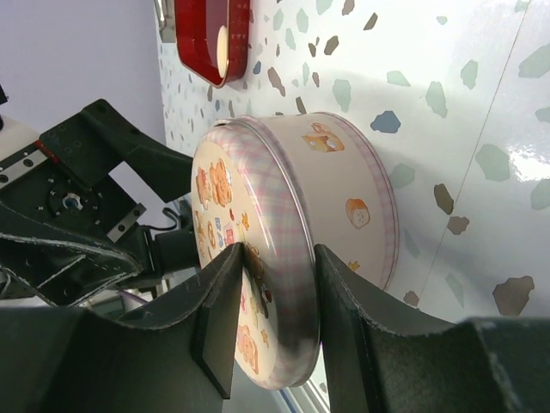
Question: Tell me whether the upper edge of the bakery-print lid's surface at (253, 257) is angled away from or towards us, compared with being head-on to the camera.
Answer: Towards.

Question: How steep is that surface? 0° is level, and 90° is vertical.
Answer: 1°.

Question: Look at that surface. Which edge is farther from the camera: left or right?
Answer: Left.

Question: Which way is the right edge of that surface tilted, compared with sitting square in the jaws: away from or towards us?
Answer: Towards.

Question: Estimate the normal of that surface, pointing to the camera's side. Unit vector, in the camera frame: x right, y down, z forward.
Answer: [-0.88, 0.15, -0.46]

